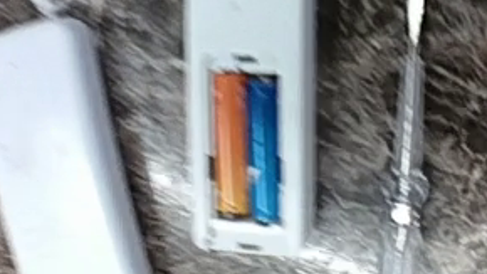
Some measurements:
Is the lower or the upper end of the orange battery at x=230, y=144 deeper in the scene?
lower
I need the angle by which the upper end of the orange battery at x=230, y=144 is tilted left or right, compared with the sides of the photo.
left by 1 deg
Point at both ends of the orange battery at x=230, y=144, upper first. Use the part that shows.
x=230, y=73 and x=232, y=216
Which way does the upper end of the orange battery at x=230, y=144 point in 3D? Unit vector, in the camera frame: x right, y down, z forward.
(-0.01, -0.98, -0.21)
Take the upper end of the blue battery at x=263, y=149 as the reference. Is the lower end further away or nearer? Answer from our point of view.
further away
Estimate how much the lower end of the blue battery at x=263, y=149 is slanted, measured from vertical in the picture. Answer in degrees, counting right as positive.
2
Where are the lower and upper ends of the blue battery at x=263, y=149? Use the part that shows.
x=265, y=223 and x=260, y=76
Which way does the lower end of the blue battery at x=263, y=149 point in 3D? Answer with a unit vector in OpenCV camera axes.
(0.03, 0.98, 0.20)
